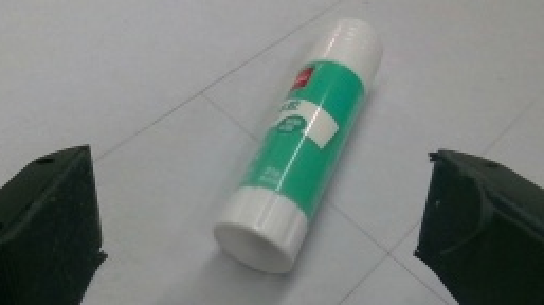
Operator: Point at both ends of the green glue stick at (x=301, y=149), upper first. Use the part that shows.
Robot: (x=360, y=20) and (x=249, y=265)
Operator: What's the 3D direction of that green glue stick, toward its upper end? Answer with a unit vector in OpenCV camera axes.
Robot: x=0.36, y=-0.74, z=0.57
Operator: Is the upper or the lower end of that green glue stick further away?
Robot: upper
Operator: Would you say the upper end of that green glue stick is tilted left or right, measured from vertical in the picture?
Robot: right
